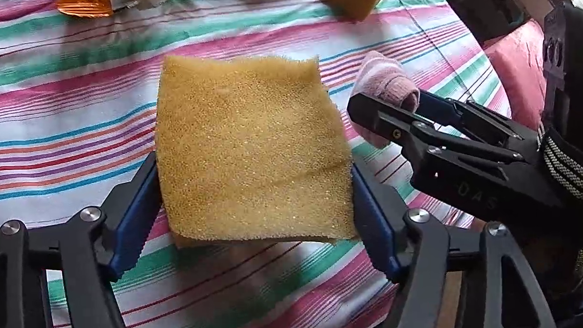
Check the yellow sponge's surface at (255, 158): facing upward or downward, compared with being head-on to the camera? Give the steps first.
Normal (right, down, forward): [0.22, -0.29, -0.93]
Result: Upward.
